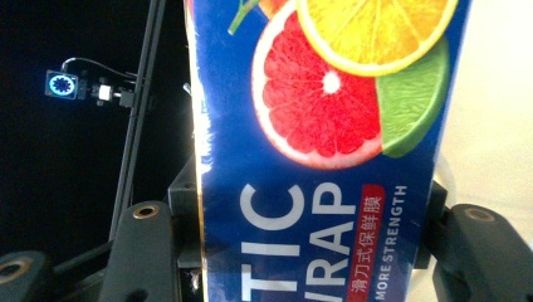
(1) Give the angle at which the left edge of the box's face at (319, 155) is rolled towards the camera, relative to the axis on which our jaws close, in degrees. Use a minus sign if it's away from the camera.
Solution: -2
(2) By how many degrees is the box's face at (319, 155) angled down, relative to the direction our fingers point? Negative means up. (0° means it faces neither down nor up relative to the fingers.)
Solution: 0
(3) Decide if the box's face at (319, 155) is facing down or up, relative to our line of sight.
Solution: Down.
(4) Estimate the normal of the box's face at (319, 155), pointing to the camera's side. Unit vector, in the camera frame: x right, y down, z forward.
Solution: (-0.03, 0.31, -0.95)
